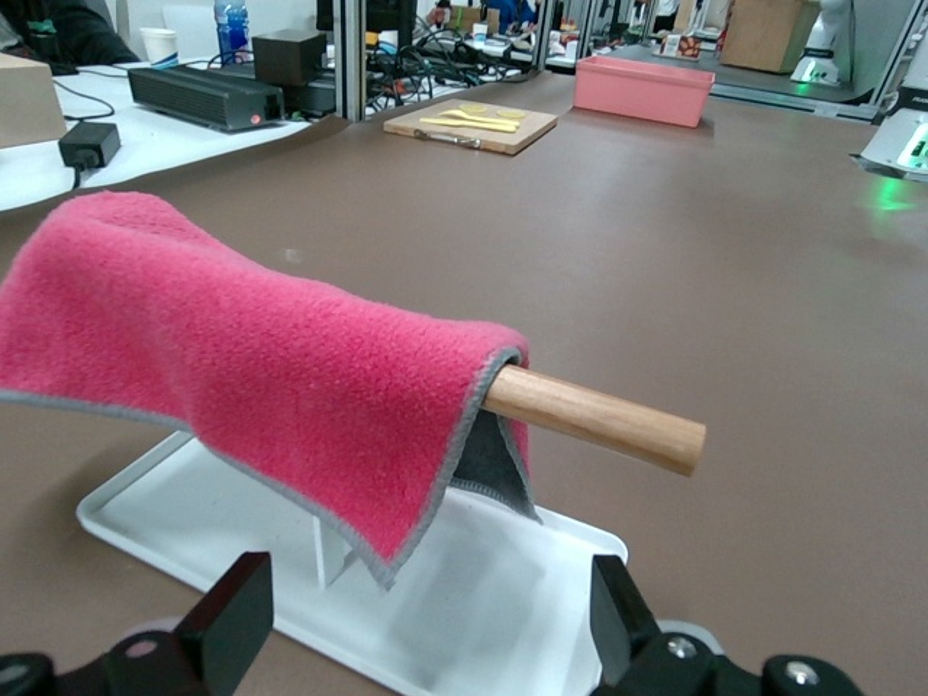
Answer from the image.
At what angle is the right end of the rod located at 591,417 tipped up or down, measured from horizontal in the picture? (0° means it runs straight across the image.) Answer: 19° down
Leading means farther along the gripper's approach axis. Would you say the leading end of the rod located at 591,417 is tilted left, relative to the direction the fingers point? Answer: yes
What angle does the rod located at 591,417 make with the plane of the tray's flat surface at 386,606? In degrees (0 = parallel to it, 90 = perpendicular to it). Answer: 2°
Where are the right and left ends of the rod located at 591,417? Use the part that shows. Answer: 702,454 and 490,383
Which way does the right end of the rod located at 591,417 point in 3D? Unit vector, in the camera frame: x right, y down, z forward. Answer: (0.92, 0.30, -0.26)
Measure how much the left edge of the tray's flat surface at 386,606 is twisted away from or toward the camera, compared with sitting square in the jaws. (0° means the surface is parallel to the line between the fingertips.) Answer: 6° toward the camera
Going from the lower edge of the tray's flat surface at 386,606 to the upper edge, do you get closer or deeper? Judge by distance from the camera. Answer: deeper
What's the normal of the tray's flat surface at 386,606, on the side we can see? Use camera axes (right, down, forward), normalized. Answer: (0.08, -0.84, -0.53)
